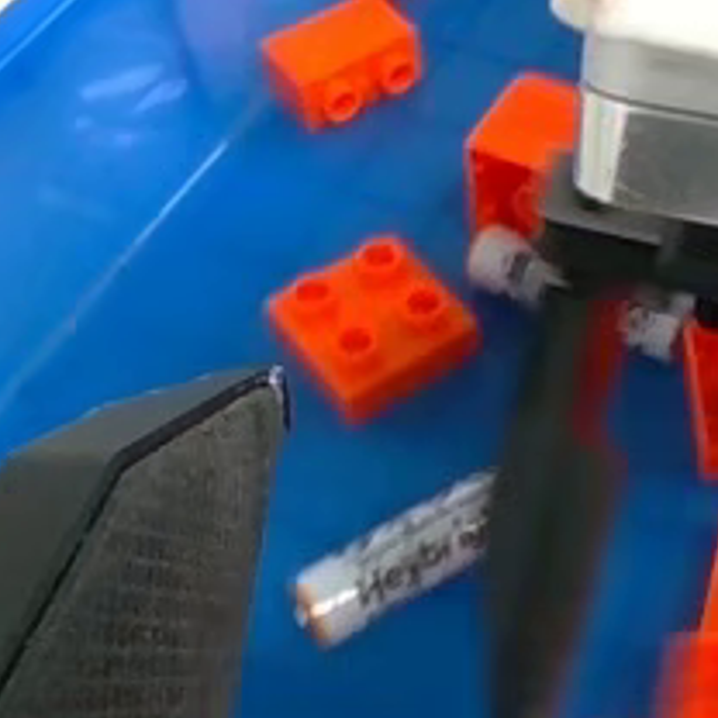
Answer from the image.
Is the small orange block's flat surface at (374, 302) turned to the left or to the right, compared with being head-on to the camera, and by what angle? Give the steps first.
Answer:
Normal (right, down, forward): x=-0.16, y=-0.57, z=-0.80
Result: 11° left
